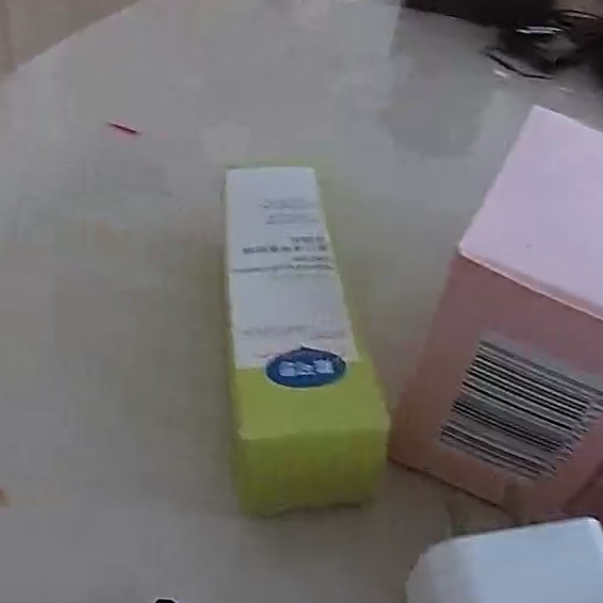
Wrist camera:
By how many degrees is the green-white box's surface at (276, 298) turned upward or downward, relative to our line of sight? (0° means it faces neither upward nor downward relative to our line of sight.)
48 degrees up

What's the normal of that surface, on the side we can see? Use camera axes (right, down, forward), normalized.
(0.02, -0.73, -0.68)

